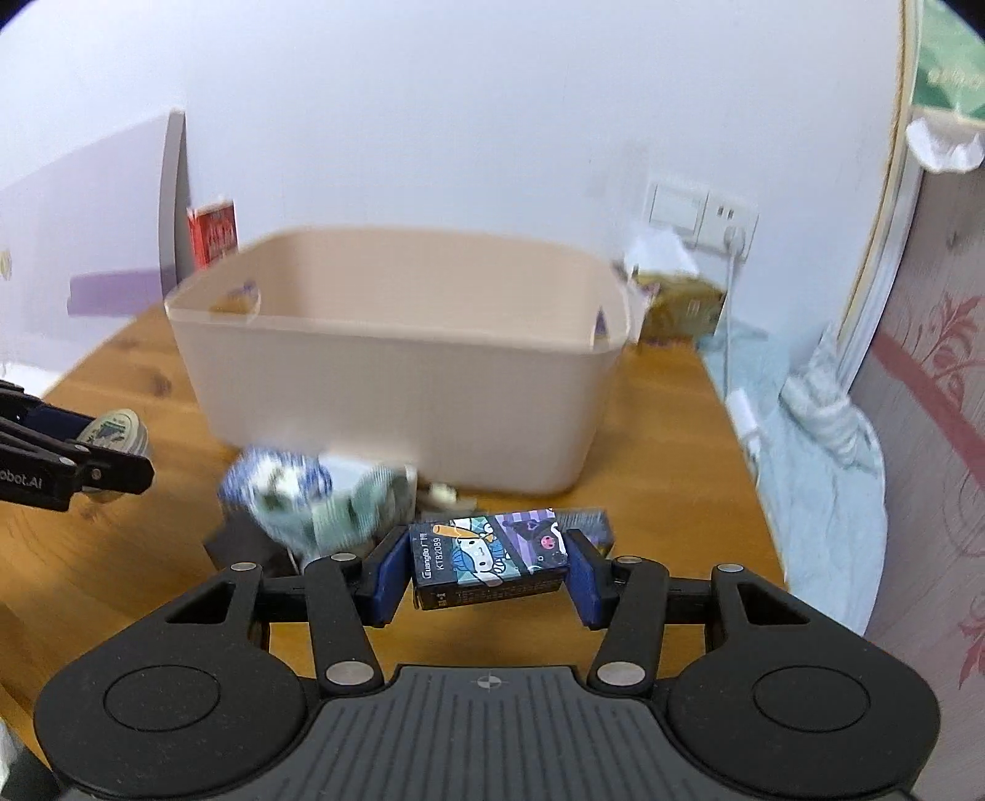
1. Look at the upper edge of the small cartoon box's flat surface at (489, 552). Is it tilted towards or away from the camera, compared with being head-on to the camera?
Away from the camera.
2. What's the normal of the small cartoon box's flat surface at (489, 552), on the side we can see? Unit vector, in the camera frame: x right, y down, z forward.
[0.06, -0.77, -0.64]
